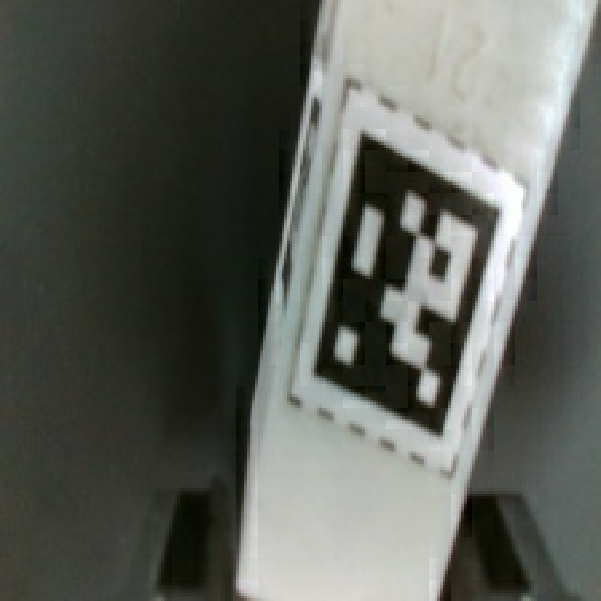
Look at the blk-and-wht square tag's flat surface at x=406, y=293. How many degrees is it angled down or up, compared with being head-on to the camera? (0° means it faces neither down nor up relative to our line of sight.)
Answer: Down by 15 degrees.
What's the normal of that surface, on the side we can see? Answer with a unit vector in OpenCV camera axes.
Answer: (0.02, 0.25, -0.97)
